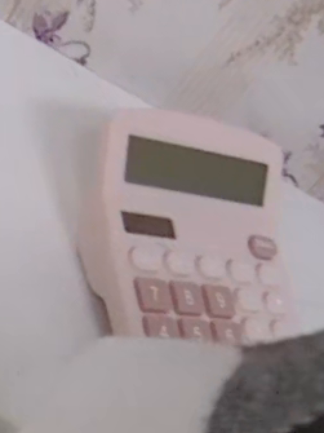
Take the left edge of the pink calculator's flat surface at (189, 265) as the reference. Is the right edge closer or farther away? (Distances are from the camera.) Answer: farther away
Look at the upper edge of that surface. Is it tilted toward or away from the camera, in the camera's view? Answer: away from the camera
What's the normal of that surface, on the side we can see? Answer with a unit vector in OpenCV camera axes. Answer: [0.69, -0.46, -0.56]
